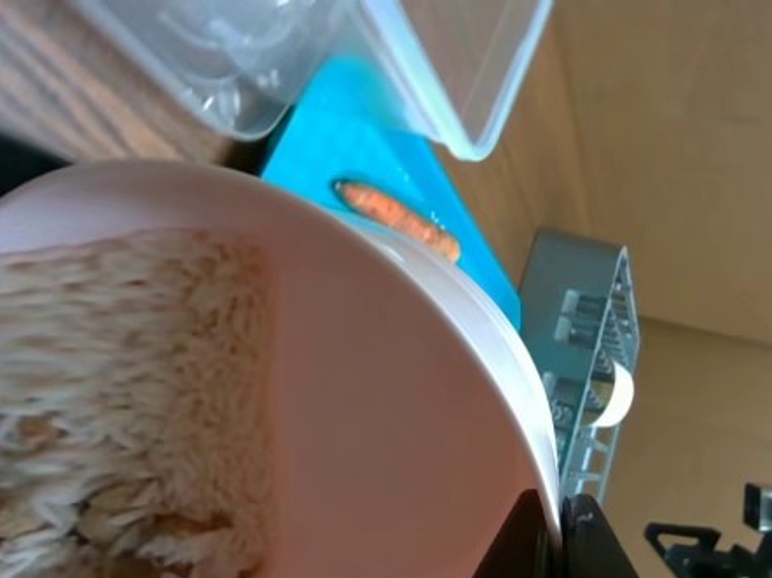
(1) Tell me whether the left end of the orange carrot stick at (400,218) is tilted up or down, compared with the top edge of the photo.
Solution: Up
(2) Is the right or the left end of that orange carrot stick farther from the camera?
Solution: Right
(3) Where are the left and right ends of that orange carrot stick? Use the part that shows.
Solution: (333,183) and (463,250)
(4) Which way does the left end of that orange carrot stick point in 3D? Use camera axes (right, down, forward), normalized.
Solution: [-0.62, -0.21, -0.76]
